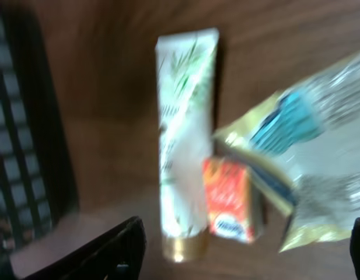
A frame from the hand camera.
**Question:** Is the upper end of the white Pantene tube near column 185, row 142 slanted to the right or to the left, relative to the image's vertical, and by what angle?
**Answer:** 2 degrees to the right

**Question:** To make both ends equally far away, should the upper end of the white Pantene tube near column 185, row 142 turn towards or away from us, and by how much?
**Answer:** Turn it 9 degrees away from us

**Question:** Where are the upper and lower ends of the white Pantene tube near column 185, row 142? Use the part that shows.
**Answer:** column 190, row 25 and column 181, row 261

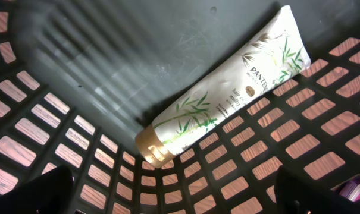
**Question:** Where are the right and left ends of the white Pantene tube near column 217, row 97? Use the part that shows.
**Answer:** column 309, row 28 and column 141, row 153

